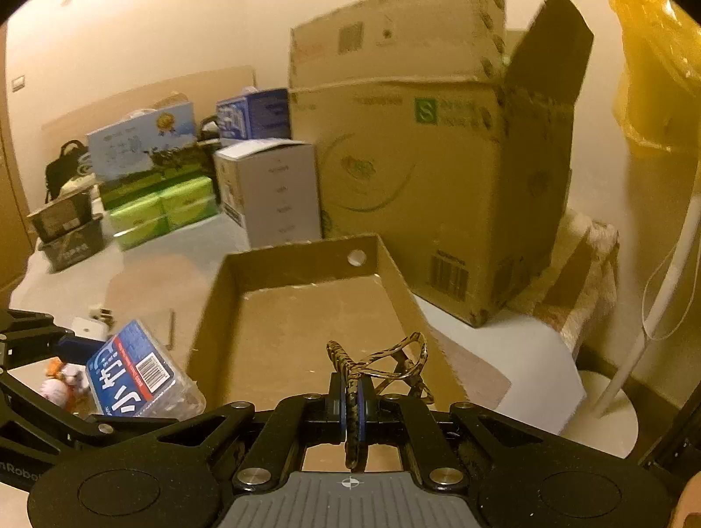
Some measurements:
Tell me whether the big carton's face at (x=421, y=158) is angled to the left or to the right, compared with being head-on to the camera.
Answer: left
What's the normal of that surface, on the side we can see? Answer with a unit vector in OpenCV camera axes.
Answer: [-0.78, 0.33, -0.53]
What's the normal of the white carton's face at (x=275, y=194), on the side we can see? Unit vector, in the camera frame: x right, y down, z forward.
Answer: [0.57, 0.38, -0.73]
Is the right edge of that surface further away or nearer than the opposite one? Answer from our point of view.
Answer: further away
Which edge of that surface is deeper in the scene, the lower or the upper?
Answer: lower
